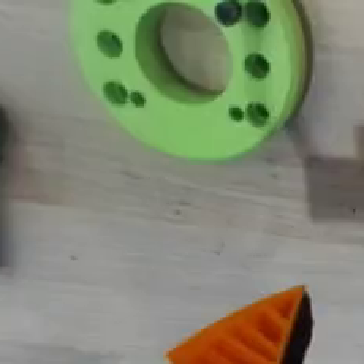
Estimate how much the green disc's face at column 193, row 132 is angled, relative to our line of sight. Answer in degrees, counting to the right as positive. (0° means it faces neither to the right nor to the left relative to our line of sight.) -23
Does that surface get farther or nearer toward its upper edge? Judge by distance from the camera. Nearer
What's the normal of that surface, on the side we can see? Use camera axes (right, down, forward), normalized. (-0.39, 0.36, -0.85)
